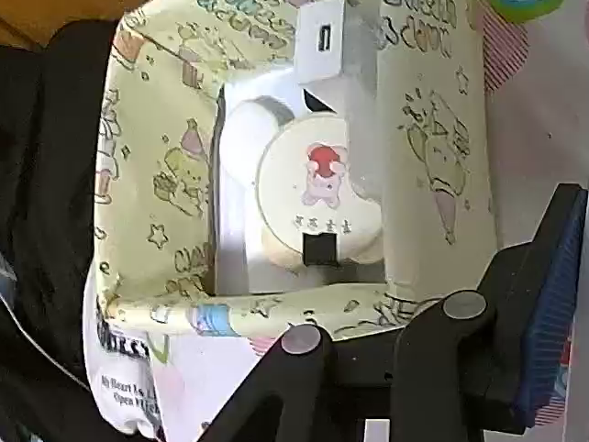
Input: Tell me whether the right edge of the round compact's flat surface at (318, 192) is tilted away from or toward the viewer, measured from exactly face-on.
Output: Toward
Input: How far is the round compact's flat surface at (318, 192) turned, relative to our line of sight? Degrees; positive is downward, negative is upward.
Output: -16
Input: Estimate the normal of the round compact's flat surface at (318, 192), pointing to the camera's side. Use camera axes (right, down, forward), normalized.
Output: x=-0.31, y=-0.22, z=-0.93
